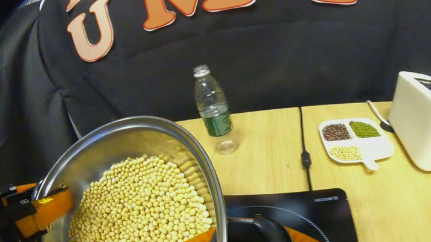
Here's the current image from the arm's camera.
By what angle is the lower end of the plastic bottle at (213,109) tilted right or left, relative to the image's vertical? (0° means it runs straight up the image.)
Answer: 19° right.
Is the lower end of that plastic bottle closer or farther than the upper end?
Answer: Farther.
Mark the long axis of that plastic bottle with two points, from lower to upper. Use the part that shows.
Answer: (229,153) and (198,65)
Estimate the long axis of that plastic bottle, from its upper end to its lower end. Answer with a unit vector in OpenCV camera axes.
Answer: (0.29, 0.88, 0.37)
